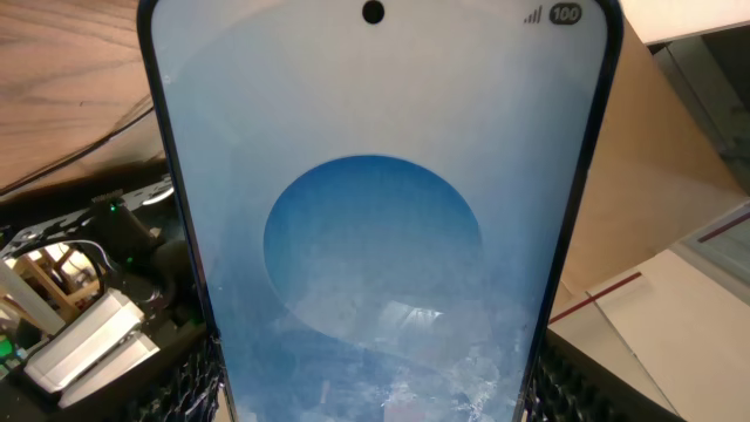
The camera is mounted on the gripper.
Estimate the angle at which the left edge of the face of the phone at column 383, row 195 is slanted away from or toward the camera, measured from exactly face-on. 2 degrees away
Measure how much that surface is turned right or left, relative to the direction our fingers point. 2 degrees left
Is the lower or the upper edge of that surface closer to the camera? upper
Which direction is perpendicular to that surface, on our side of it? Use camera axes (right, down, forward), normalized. (-0.05, 0.40, -0.91)
